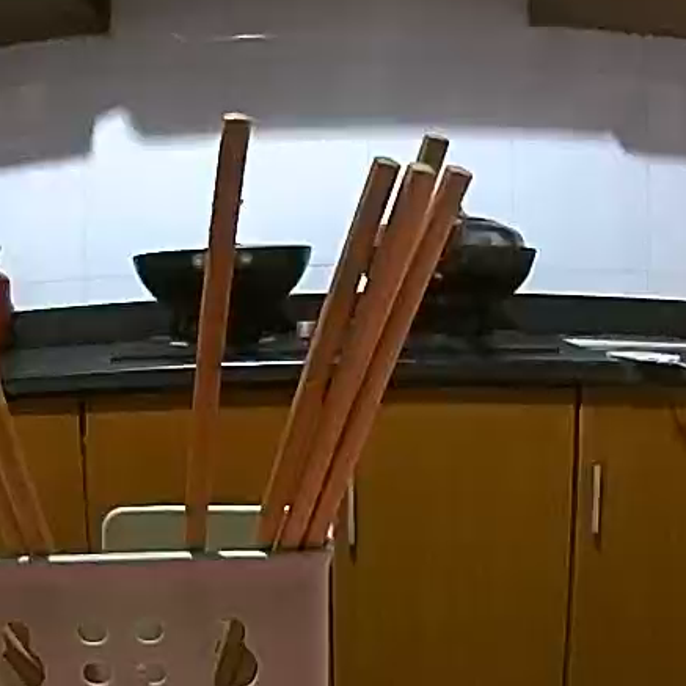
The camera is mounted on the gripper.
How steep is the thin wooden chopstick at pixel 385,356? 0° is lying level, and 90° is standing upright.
62 degrees.
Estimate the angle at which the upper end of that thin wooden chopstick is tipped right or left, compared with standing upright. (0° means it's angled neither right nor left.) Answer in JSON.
{"direction": "right", "degrees": 20}
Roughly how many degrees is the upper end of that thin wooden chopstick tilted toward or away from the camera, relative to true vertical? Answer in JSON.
{"direction": "toward", "degrees": 21}
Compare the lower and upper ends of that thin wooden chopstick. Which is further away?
The lower end.
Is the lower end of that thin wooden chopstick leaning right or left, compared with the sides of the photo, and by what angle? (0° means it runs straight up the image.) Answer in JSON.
{"direction": "left", "degrees": 22}
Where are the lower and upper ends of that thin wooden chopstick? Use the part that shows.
311,546 and 460,168
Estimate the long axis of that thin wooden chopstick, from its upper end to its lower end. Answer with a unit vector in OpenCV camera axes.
x=-0.31, y=0.86, z=0.39
